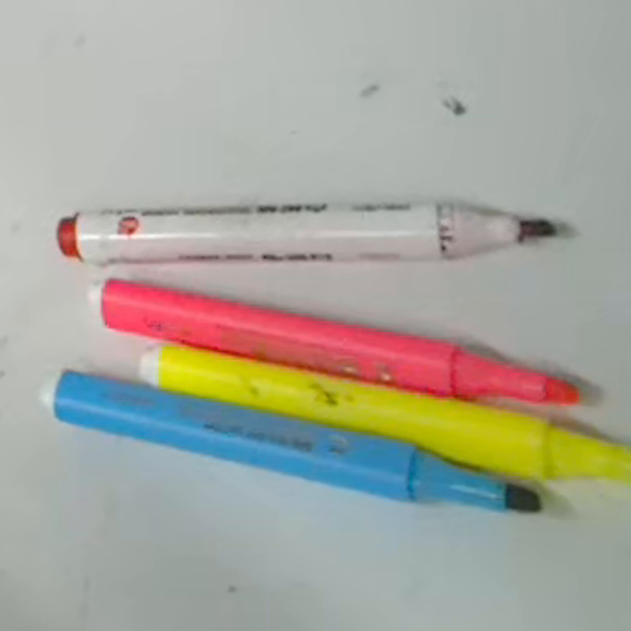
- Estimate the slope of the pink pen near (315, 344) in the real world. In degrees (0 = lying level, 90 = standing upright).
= 2°.
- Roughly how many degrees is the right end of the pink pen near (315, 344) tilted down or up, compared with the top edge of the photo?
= 11° down.
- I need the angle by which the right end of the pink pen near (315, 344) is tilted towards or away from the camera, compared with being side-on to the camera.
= 13° towards.
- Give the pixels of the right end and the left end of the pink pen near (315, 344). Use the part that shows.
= (578, 396) and (95, 301)
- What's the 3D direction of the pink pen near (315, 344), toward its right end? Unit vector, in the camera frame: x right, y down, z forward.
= (0.96, 0.13, -0.23)
